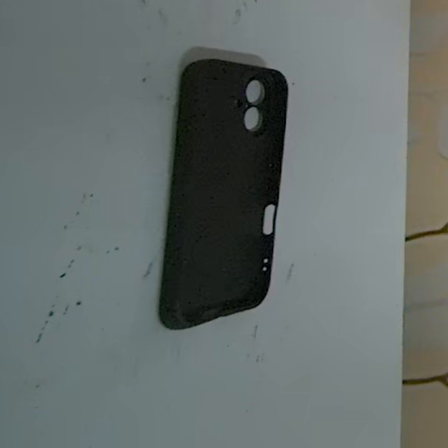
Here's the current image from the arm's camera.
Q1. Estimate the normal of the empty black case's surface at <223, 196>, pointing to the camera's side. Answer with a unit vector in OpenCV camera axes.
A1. (0.83, -0.04, -0.56)

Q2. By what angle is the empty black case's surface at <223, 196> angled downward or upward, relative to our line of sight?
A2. Up by 5°.

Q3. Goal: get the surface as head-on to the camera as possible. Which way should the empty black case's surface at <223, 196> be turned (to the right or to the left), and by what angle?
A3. Turn it left by 56°.

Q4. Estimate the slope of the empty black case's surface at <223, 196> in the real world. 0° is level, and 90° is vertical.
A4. 1°.

